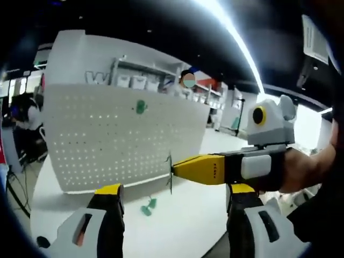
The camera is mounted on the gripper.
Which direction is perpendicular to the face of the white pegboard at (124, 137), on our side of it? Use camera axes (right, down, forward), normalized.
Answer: [0.62, 0.29, -0.73]
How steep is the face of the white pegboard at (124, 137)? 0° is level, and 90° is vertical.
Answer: 90 degrees
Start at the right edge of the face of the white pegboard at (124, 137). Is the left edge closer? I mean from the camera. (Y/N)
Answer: Y
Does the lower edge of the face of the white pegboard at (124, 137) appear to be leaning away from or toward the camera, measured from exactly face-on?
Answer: away
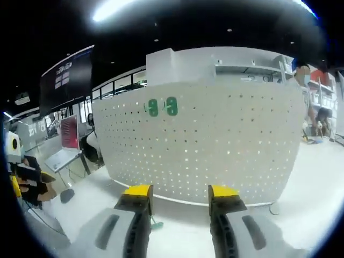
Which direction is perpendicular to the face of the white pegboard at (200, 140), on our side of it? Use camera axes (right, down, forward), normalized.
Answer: [-0.37, 0.24, -0.90]
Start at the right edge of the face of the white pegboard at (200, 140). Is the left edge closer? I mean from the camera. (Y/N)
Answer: N
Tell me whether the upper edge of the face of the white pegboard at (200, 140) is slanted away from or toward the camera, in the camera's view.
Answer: toward
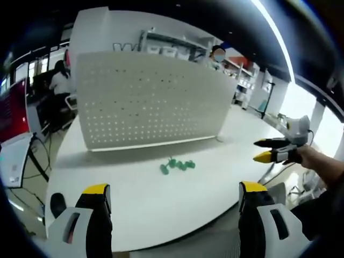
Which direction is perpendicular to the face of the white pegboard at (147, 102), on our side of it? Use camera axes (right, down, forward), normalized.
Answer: [0.40, 0.53, -0.75]
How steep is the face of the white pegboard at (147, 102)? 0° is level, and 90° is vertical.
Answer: 90 degrees
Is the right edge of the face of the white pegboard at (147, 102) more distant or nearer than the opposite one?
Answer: more distant
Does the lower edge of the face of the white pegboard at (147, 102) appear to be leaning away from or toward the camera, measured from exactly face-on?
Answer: away
